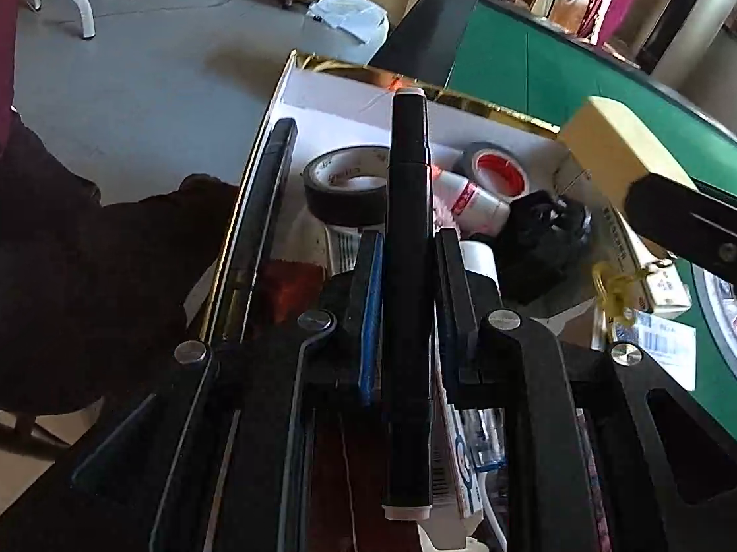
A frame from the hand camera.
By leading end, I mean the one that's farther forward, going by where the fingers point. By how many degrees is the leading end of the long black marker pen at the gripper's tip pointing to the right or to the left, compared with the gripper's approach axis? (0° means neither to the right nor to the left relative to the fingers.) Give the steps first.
Ends: upper 409,90; lower 406,518
Axis, lower to upper (right, down, forward): (0.05, -0.94, 0.34)
Fingers: (0.07, -0.56, 0.83)
Result: Right by 1°

